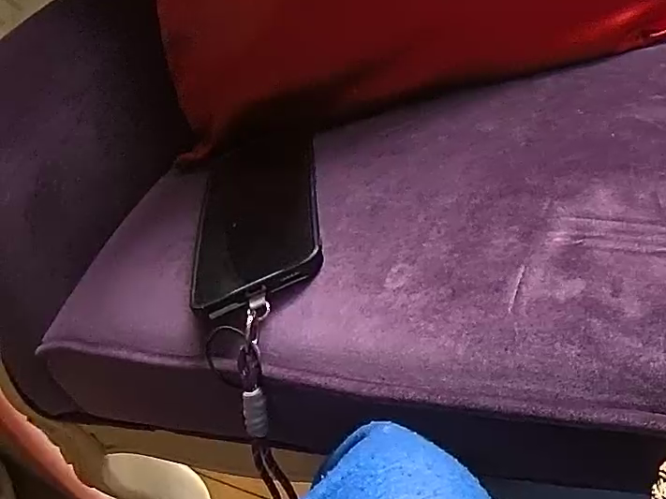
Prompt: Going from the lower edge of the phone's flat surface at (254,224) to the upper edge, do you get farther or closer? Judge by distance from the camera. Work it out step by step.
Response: Normal (right, down, forward): x=-0.31, y=-0.76, z=-0.57
Result: Farther.

